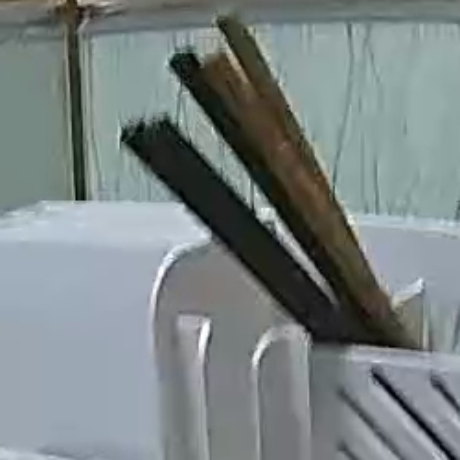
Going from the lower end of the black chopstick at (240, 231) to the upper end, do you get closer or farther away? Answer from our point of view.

closer

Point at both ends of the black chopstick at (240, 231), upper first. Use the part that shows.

(136, 119) and (343, 344)

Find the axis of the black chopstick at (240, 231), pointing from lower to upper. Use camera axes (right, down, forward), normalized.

[-0.63, -0.69, -0.36]

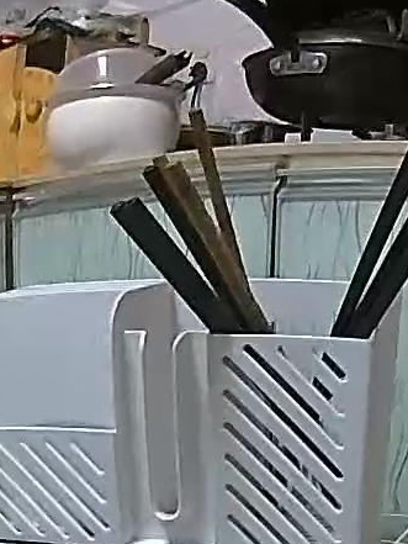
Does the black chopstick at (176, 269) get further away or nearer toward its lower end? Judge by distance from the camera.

further away

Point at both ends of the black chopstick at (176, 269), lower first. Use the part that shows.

(233, 337) and (119, 201)

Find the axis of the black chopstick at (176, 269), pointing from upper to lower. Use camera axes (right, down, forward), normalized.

[0.58, 0.74, 0.36]

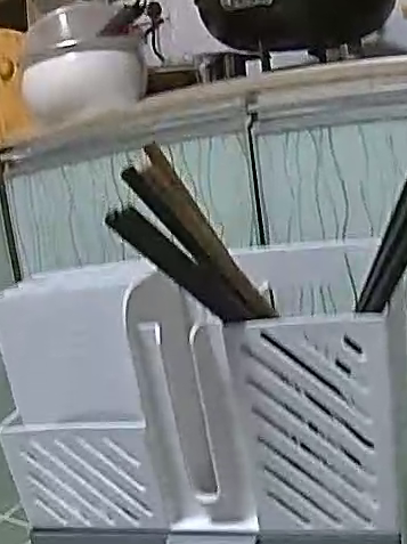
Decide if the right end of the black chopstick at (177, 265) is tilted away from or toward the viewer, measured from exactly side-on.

away

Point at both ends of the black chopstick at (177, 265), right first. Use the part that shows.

(243, 323) and (111, 208)

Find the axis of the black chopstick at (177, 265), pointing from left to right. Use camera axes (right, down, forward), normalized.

[0.66, 0.59, 0.45]

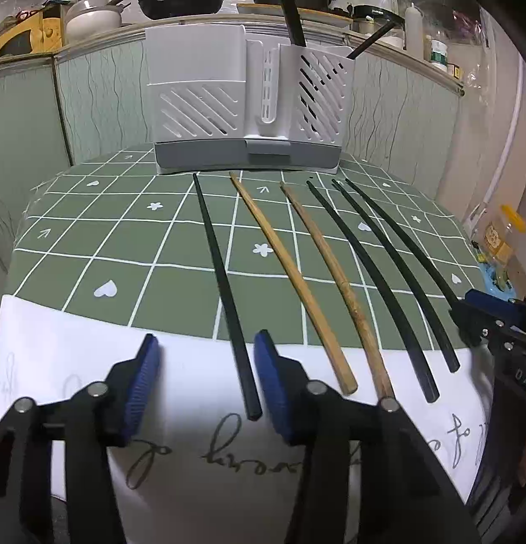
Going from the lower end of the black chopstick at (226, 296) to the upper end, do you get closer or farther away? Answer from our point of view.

farther away

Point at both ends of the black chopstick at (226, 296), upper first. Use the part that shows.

(194, 173) and (256, 420)

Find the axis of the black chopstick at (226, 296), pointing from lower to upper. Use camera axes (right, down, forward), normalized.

[-0.29, -0.69, 0.66]

